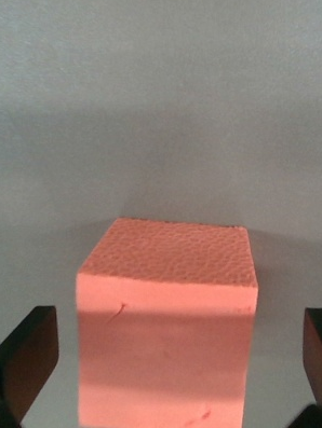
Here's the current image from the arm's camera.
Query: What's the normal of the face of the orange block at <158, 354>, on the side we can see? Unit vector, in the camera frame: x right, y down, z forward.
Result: (-0.15, 0.28, -0.95)
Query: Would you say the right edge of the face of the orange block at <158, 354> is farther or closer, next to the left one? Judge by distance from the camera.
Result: closer
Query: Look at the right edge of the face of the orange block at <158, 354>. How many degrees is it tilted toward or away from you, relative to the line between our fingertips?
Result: toward me by 3 degrees
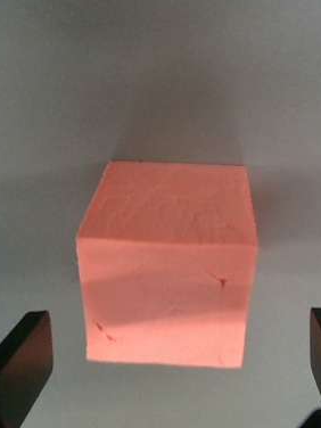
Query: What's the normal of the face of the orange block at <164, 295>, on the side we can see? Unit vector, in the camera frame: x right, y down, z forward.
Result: (-0.14, 0.50, -0.85)
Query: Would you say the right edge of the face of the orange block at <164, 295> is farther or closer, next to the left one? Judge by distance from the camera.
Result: closer
